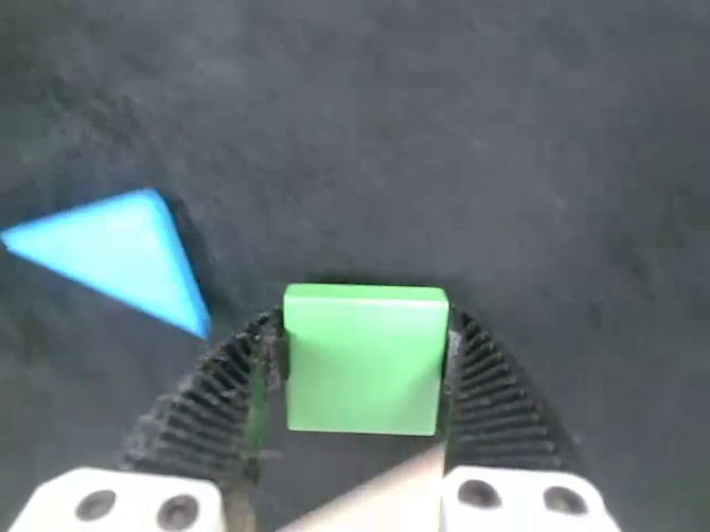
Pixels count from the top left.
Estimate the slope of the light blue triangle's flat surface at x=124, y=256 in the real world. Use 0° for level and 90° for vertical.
1°.

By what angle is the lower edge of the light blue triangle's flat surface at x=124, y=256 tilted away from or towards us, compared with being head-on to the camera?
Away from us by 26°.

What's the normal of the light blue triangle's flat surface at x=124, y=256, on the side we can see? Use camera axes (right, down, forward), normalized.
(0.02, 0.43, -0.90)

